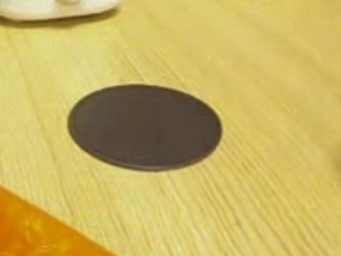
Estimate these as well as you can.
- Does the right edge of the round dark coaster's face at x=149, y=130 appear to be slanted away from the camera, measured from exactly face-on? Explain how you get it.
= Normal (right, down, forward): x=0.22, y=-0.71, z=-0.66
Result: Yes.
